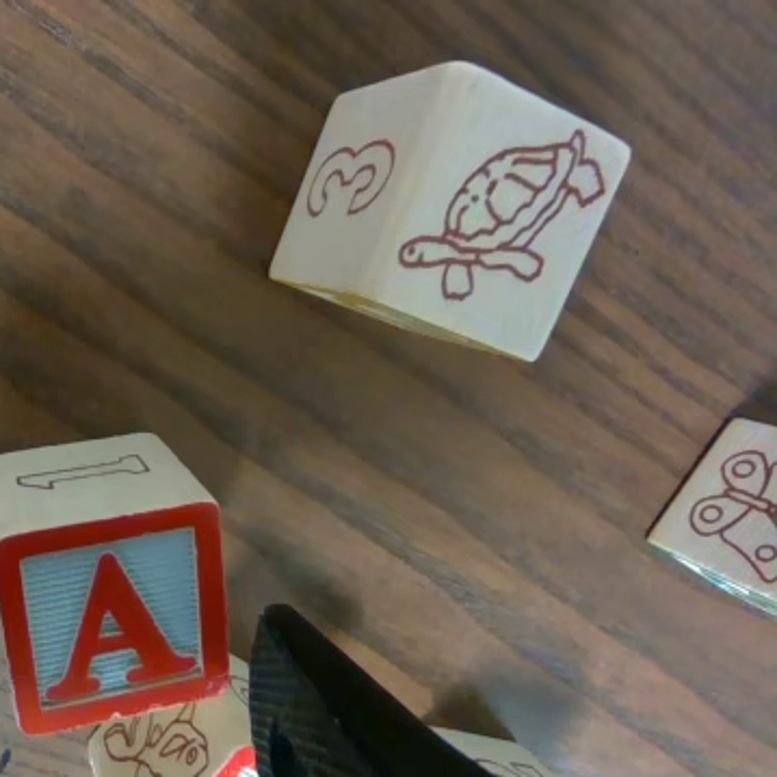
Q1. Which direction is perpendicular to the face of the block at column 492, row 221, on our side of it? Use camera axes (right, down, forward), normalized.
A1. [0.54, 0.23, -0.81]

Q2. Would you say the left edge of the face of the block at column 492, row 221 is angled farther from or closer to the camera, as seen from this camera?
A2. Closer.

